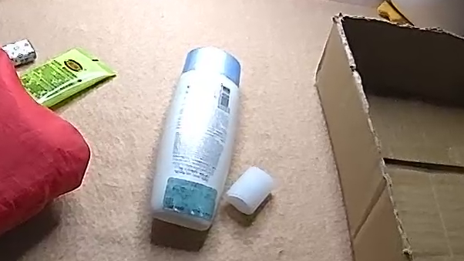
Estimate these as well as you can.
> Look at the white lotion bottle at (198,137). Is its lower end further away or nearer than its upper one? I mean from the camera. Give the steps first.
Ends: lower (180,226); upper (214,47)
Axis, upper to lower (right, down, forward): (-0.11, 0.77, -0.63)
Result: Nearer.
